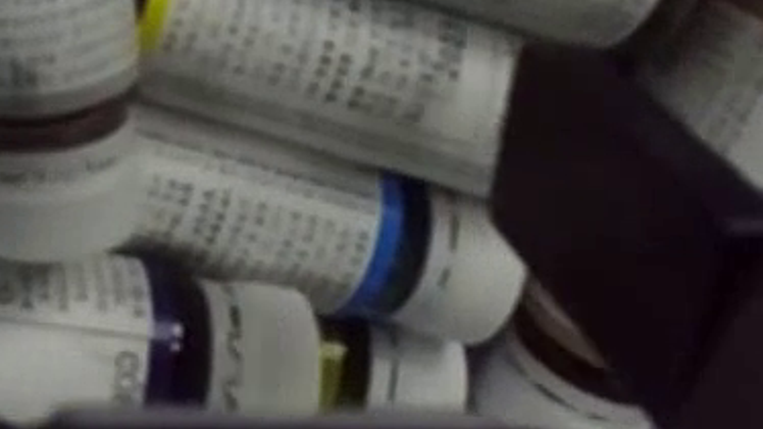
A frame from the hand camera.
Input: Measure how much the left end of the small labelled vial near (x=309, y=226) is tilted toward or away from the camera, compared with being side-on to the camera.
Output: 25 deg toward.
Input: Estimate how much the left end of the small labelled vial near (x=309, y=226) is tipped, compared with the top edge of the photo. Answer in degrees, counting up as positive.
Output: 16
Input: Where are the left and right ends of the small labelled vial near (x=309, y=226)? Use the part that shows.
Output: (x=115, y=169) and (x=522, y=289)
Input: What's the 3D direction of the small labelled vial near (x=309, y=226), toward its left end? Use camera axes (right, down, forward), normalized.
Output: [-0.86, -0.24, -0.45]
